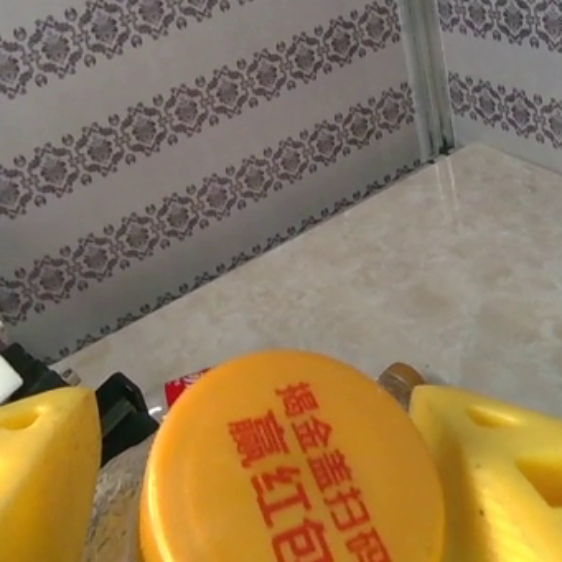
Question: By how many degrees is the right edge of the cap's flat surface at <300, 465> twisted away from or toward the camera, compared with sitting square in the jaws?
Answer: 2° away

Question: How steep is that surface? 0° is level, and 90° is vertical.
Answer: 22°

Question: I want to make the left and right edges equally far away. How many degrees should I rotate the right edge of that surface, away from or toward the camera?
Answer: Turn it 5° toward the camera

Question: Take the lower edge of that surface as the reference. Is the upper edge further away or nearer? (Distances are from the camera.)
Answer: Further away

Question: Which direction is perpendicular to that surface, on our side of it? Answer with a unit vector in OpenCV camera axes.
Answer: [0.06, -0.62, -0.78]

